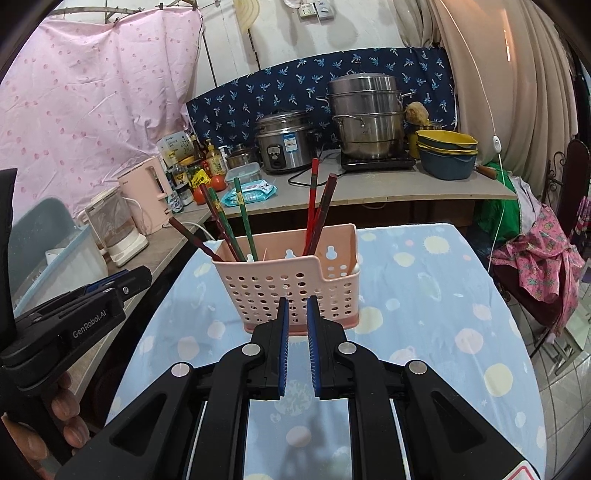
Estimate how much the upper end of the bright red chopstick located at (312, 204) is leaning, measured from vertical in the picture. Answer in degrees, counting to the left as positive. -5
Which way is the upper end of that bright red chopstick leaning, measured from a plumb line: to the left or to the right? To the right
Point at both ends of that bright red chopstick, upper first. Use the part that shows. (316, 158) and (307, 251)
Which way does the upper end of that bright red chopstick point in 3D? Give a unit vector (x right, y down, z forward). [0.08, -0.96, -0.25]
